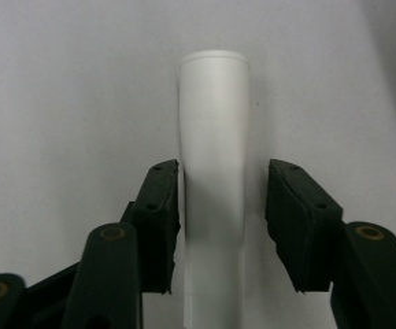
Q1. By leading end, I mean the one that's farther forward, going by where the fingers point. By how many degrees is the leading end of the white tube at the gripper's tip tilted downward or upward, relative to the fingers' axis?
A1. 73° upward.

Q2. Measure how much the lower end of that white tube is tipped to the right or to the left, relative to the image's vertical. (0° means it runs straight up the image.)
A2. 0°.

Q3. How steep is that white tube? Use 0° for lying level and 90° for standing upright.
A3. 4°.

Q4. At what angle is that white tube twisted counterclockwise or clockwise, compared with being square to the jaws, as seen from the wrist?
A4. 0°.

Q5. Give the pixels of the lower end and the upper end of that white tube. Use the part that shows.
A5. (213, 328) and (215, 51)

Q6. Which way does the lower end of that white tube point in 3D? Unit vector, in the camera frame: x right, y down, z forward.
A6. (-0.01, 1.00, 0.02)

